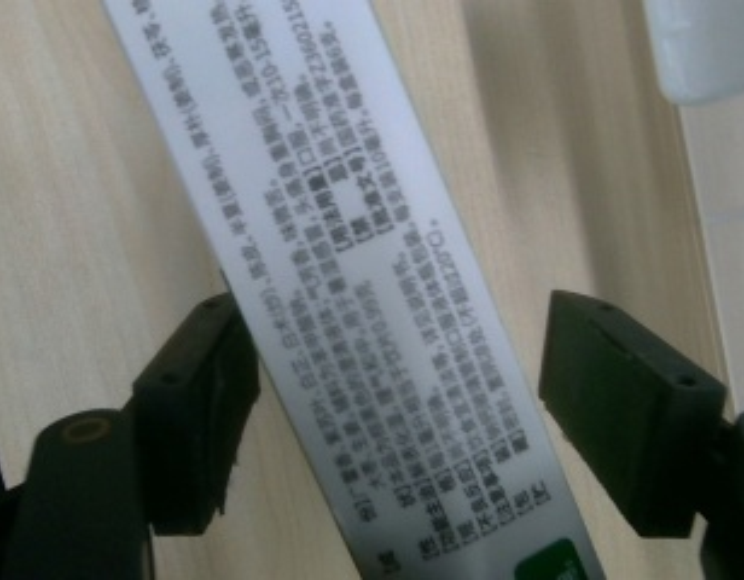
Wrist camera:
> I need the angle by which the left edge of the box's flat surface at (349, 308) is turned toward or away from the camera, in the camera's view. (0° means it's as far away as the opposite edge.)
3° toward the camera
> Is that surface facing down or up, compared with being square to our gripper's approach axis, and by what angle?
13° up
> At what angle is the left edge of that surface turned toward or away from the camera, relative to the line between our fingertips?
3° toward the camera
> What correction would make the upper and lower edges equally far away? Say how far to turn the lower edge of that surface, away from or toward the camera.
Turn it 7° toward the camera
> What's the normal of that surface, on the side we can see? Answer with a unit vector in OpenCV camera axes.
x=0.10, y=0.08, z=-0.99
